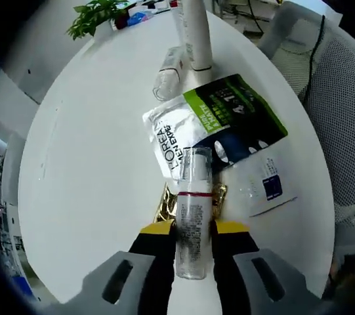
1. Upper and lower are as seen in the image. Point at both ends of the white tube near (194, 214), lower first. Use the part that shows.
(192, 279) and (195, 147)
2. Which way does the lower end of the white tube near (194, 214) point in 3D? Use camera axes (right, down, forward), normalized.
(-0.06, 0.93, -0.37)
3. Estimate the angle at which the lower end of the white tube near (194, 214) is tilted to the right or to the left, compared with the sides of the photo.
1° to the left.
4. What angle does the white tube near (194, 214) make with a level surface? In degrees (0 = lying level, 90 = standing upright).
4°.
